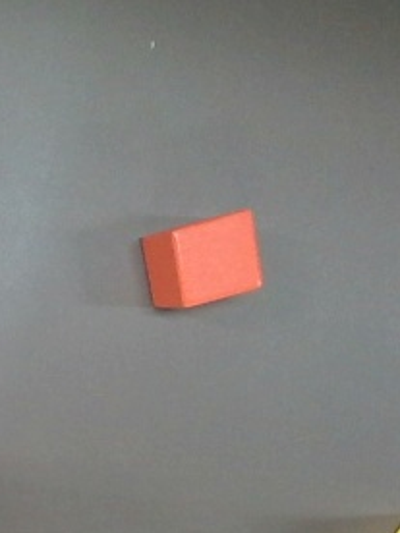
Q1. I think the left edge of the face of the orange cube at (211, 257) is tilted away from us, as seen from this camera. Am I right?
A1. No

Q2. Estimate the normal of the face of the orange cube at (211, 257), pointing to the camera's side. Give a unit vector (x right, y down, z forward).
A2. [0.44, 0.03, -0.90]

